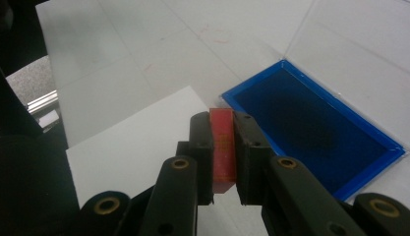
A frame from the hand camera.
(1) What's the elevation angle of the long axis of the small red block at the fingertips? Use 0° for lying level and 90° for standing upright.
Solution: 0°
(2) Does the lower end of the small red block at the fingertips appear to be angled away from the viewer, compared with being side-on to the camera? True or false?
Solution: False
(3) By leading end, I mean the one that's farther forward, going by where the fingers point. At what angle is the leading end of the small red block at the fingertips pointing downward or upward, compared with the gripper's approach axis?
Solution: Upward by 40°
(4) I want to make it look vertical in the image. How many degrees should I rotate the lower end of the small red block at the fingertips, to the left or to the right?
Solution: Turn it to the left by 3°
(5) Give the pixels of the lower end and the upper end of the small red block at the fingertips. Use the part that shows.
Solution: (225, 183) and (222, 108)
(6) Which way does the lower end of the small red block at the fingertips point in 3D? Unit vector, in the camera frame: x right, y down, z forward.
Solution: x=0.00, y=0.85, z=-0.53
